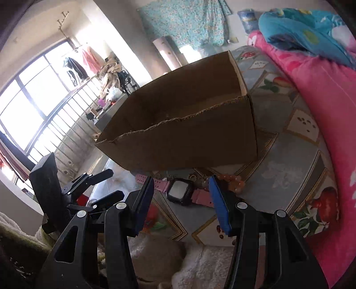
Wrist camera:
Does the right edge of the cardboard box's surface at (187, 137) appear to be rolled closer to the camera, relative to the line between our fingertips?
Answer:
yes
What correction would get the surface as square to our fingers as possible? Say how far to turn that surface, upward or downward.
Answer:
turn it 39 degrees upward
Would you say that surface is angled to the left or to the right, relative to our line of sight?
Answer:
to the left
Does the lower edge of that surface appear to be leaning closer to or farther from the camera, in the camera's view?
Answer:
farther from the camera
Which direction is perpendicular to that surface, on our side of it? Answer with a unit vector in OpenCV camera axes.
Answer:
(-0.19, 0.79, -0.59)
